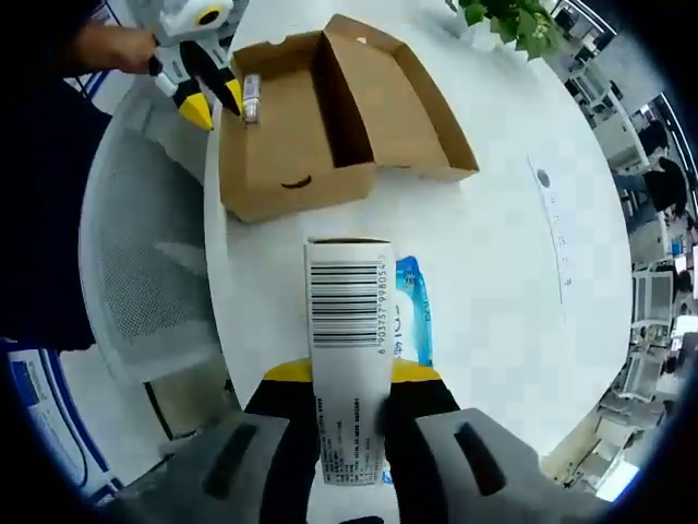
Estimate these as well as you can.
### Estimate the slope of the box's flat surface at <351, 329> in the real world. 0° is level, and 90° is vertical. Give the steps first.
Normal (right, down, forward): (0.06, -0.03, -1.00)
Up: (0.04, -0.10, -0.99)
Result: 5 degrees

